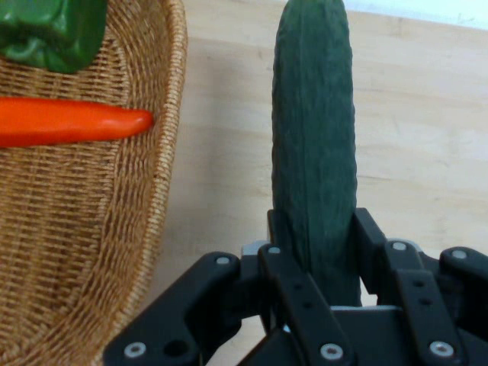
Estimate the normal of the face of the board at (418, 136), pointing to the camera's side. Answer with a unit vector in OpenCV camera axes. (0.08, -0.27, -0.96)
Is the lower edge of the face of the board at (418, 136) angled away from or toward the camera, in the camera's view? toward
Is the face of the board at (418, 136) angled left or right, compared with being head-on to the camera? right
